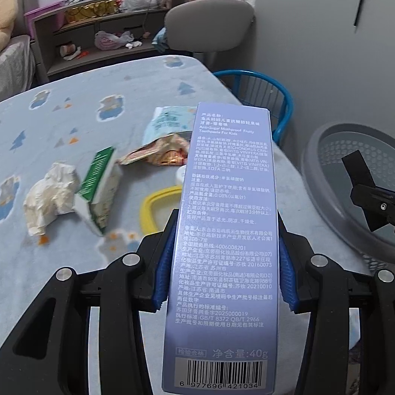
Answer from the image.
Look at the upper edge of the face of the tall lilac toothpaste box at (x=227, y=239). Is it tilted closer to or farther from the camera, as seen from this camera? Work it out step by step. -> Normal (right, down, forward): [-0.01, -0.42, -0.91]
Result: Farther.
